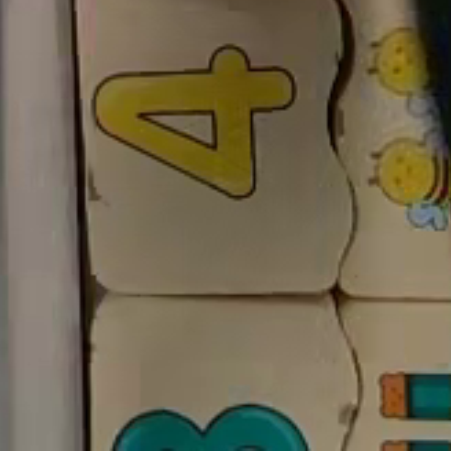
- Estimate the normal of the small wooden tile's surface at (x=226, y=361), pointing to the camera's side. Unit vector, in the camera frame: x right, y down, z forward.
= [0.00, 0.34, -0.94]
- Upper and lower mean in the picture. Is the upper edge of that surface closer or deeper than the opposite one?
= Closer
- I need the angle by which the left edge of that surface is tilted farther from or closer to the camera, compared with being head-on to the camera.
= 0 deg
